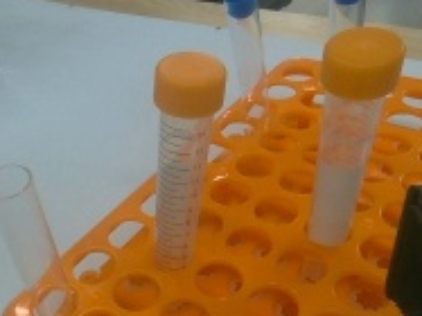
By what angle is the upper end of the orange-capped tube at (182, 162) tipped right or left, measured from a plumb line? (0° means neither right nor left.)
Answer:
right by 7°
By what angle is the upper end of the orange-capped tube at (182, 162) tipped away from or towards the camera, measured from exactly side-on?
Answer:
towards the camera by 42°
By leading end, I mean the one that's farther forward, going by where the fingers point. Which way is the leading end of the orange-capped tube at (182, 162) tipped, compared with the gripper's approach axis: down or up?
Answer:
down
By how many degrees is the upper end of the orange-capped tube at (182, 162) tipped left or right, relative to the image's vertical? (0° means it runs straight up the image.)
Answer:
right by 5°
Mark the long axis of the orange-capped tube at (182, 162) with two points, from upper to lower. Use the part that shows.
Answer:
(190, 52) and (173, 268)
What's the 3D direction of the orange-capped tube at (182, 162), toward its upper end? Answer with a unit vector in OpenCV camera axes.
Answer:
x=0.09, y=-0.77, z=-0.63
